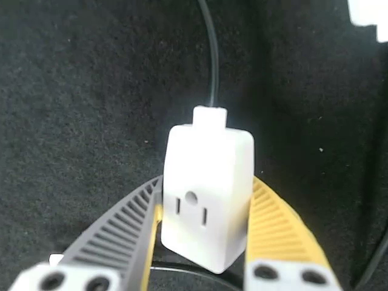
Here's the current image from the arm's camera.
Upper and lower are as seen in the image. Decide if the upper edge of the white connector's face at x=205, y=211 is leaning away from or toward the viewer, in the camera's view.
Toward
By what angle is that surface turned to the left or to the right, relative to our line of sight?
25 deg left
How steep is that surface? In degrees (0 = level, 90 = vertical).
24 deg
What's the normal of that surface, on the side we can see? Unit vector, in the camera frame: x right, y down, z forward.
(-0.44, 0.12, -0.89)
